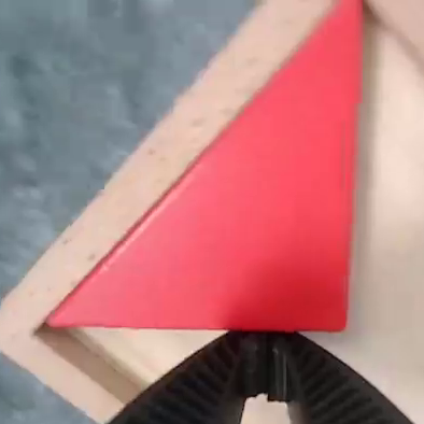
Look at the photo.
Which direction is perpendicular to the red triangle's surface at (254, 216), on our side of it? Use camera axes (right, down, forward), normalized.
x=-0.18, y=0.25, z=-0.95
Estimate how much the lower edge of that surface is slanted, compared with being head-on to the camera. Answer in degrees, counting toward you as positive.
-15
